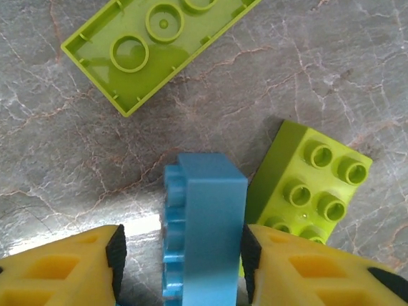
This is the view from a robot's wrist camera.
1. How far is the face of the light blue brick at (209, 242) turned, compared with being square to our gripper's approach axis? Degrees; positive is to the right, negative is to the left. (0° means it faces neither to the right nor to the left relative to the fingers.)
7
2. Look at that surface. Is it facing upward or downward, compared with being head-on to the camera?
Down
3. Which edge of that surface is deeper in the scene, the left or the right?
Right
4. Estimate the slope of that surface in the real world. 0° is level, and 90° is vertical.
1°
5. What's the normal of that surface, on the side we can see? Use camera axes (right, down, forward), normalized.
[0.19, 0.25, -0.95]
